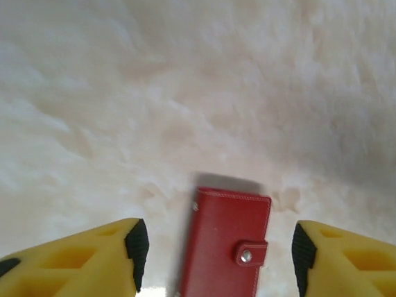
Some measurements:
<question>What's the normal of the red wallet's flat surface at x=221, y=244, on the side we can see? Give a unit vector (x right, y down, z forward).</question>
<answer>[0.40, 0.09, -0.91]</answer>
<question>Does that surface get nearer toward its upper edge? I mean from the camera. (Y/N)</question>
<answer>Y</answer>
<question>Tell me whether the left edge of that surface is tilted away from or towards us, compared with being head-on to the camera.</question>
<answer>towards</answer>
